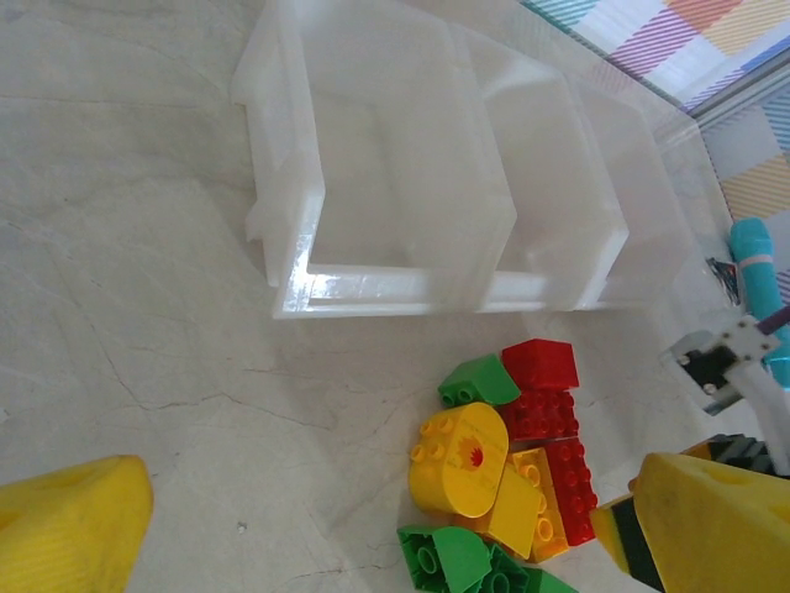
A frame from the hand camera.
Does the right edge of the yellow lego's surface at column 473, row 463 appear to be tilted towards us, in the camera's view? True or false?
false

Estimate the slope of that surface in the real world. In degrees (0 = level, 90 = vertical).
2°

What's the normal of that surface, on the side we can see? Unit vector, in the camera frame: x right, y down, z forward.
(0.53, -0.36, -0.77)

